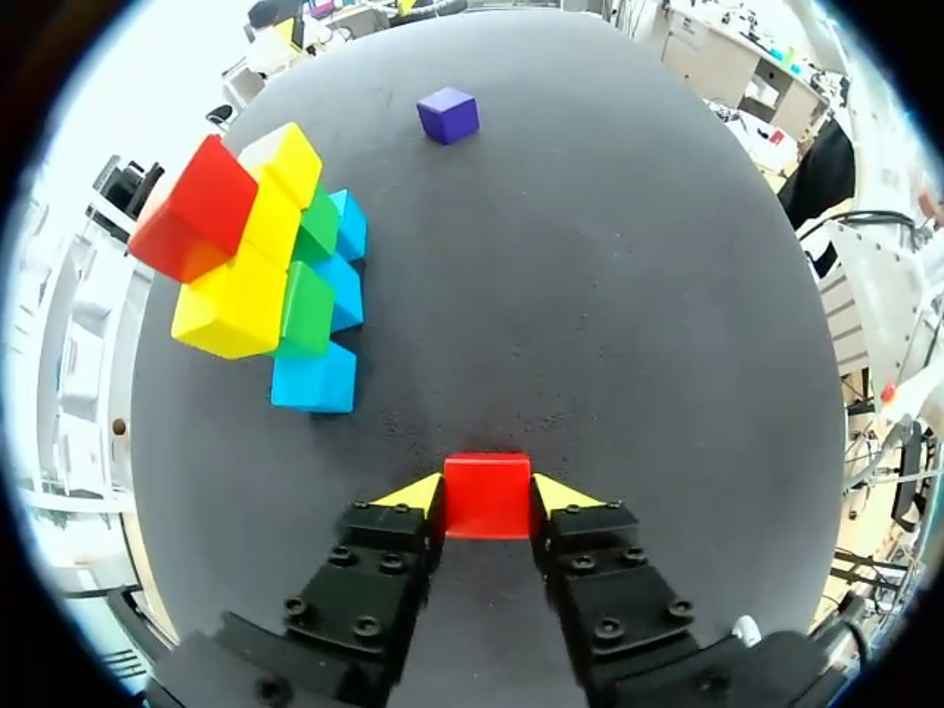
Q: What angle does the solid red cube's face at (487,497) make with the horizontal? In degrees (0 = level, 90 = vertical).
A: 5°
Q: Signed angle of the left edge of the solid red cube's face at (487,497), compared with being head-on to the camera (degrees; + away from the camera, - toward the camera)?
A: 2
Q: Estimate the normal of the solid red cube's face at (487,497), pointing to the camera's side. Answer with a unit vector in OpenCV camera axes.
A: (-0.08, -0.18, -0.98)
